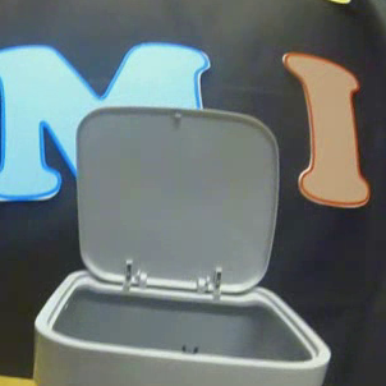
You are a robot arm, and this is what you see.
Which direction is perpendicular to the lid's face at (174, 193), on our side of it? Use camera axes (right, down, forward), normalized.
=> [0.10, 0.15, -0.98]
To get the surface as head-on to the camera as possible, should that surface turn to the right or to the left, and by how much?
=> turn it 3° to the left
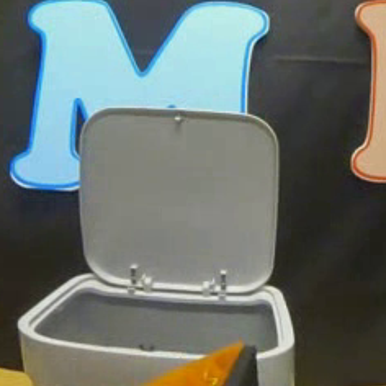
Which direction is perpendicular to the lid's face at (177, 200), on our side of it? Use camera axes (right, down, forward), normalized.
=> [-0.11, 0.27, -0.96]
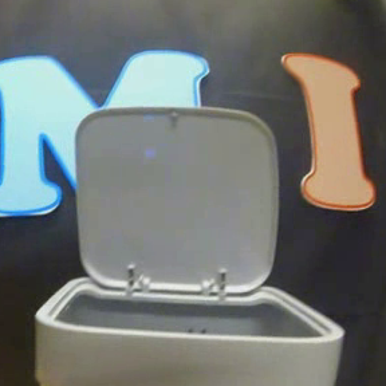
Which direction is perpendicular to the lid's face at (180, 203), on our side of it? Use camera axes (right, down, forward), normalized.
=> [0.09, 0.06, -0.99]
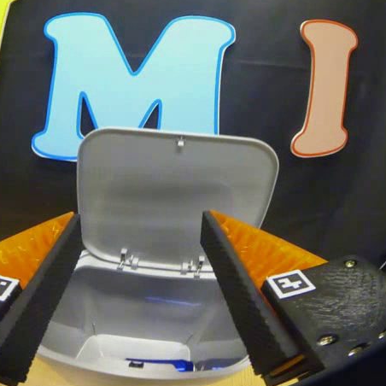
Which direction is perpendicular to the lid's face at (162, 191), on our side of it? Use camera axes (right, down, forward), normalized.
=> [0.00, 0.56, -0.83]
